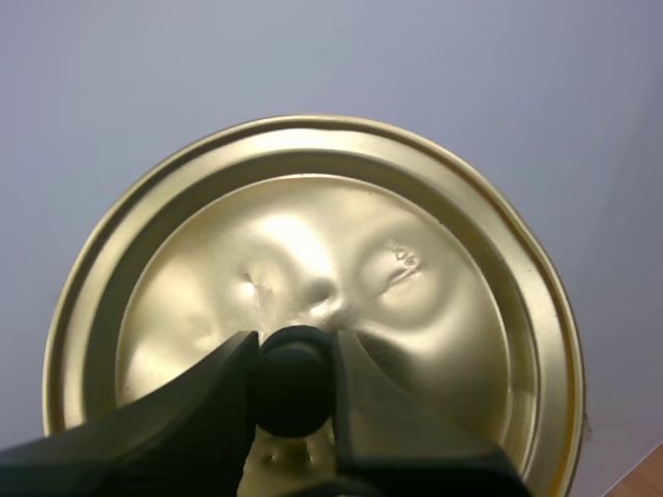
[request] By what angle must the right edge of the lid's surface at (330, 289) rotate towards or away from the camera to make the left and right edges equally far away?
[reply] Turn it away from the camera by 5°
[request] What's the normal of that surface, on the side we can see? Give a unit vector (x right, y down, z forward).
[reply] x=-0.08, y=-0.10, z=-0.99
